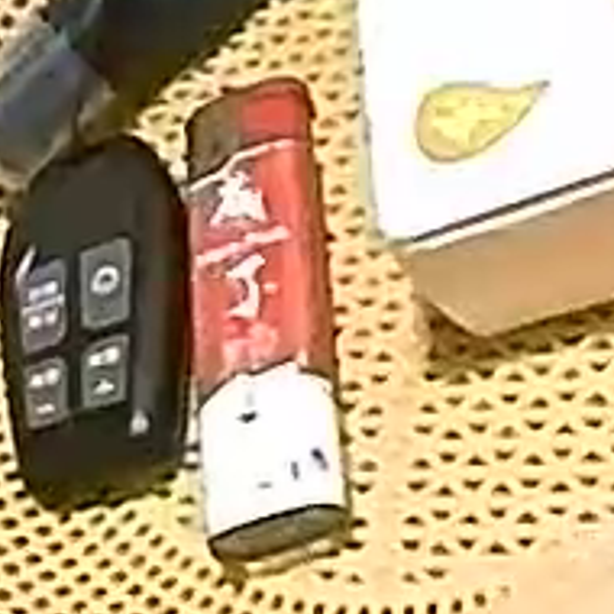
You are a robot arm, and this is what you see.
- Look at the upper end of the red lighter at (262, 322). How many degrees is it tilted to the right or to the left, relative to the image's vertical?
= To the left by 5 deg.
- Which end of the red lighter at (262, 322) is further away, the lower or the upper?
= The upper end.
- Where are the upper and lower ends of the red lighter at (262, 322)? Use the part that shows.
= (243, 83) and (284, 562)
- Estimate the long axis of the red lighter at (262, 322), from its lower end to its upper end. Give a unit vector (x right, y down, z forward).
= (-0.08, -0.84, 0.53)
